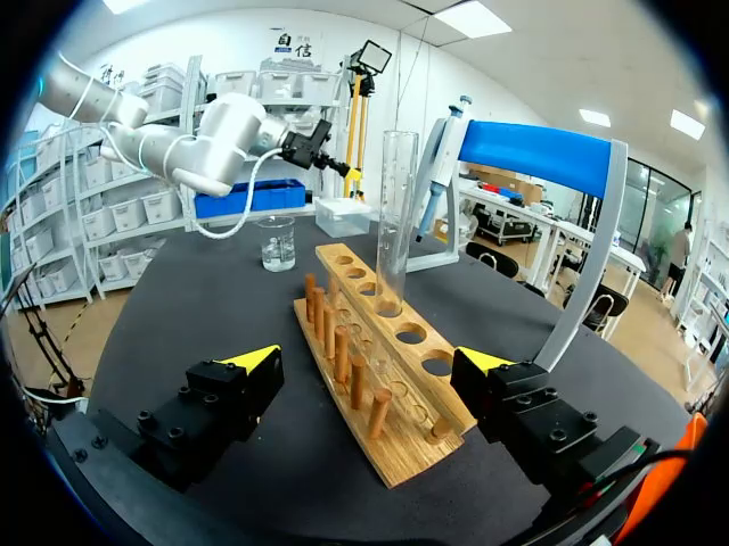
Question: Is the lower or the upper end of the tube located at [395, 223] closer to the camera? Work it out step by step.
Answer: Ends: upper [400, 131]; lower [387, 316]
Axis, lower to upper (right, down, forward): [0.02, -0.86, -0.51]
Result: Upper.

